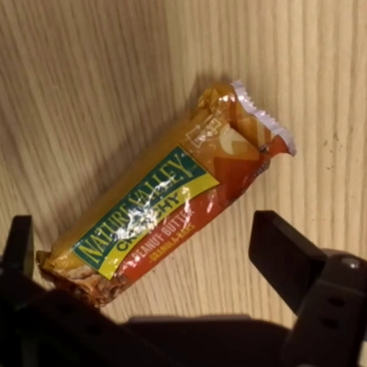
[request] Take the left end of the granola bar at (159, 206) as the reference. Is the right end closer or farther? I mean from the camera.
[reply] closer
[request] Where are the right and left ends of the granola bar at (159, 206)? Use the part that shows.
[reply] (267, 107) and (59, 296)
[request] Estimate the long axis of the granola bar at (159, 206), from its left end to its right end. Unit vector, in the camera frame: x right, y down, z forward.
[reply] [0.73, -0.68, -0.08]
